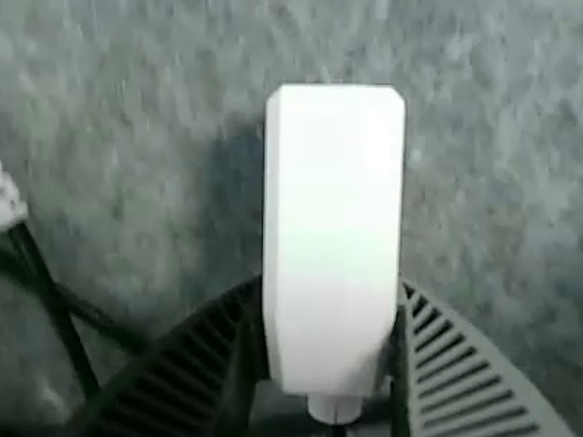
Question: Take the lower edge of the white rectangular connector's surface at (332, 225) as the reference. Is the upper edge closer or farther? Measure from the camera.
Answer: closer

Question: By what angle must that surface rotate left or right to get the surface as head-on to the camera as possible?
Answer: turn it right by 2 degrees

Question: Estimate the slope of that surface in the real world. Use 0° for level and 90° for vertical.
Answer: 6 degrees

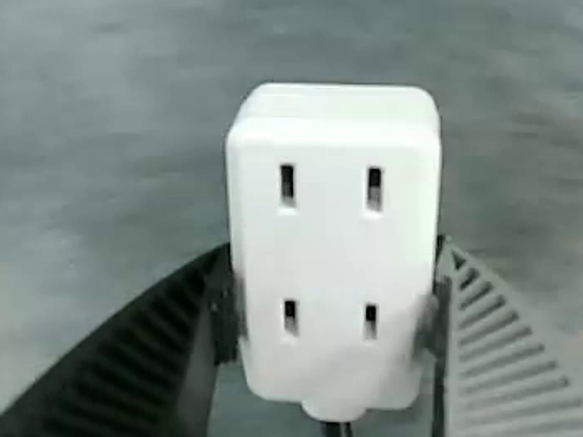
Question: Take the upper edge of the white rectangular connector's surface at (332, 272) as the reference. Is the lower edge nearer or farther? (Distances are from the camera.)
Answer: farther

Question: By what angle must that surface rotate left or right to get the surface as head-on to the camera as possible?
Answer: turn it right by 5 degrees

